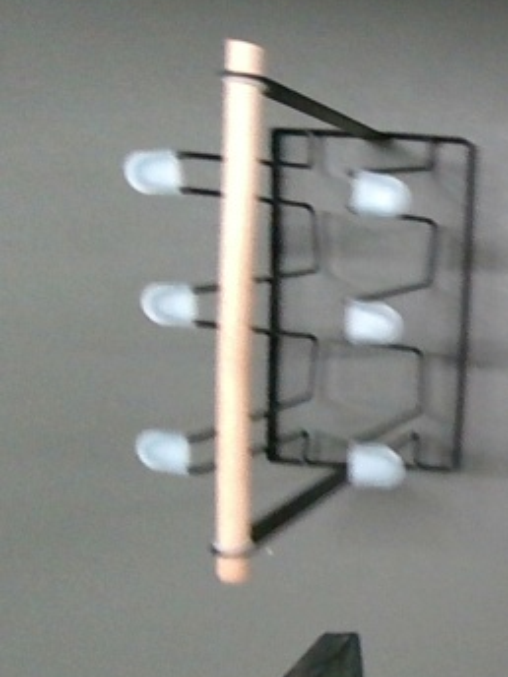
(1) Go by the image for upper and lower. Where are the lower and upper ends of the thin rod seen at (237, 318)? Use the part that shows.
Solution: (232, 584) and (243, 41)
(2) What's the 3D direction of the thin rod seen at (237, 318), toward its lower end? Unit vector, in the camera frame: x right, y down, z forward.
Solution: [-0.03, 0.99, 0.11]
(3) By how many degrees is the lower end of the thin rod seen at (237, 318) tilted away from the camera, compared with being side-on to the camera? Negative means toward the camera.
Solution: 6
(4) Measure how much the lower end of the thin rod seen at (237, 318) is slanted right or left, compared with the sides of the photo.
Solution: left by 1°
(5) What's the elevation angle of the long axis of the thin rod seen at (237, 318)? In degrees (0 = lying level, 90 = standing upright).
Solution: 0°
